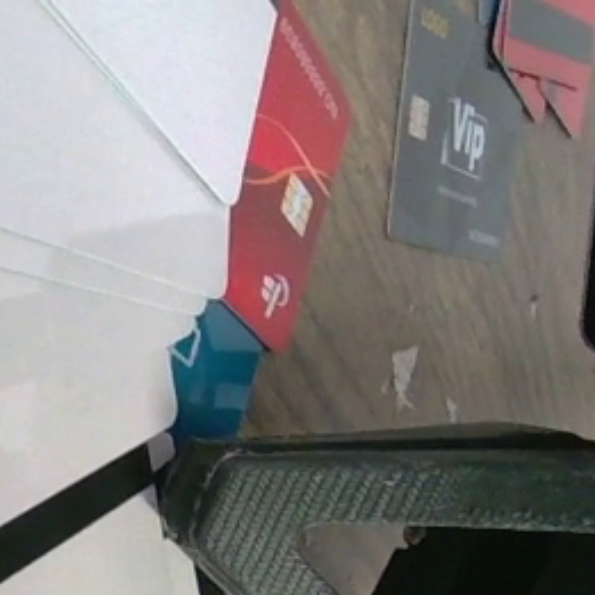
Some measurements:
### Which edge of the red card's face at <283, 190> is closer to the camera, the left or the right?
the left edge

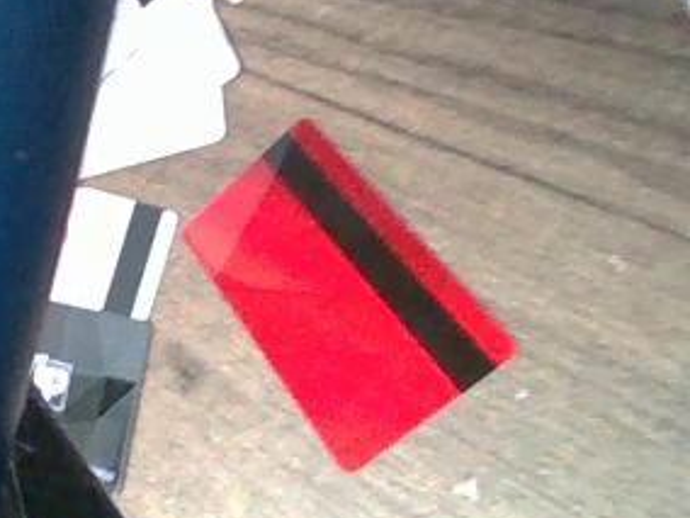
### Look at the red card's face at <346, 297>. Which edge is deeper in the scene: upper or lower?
the upper edge

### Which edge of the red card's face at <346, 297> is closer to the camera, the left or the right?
the right edge

